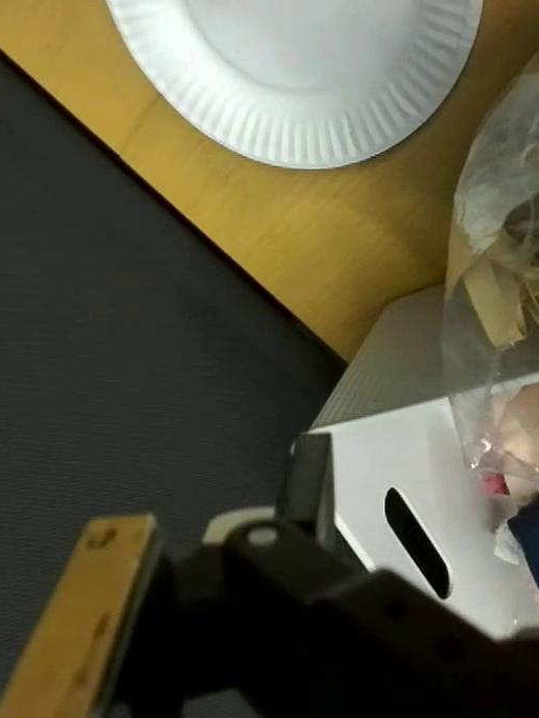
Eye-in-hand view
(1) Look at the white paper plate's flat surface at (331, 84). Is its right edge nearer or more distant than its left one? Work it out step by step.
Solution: Normal (right, down, forward): x=-0.44, y=0.52, z=-0.73
Result: Nearer.
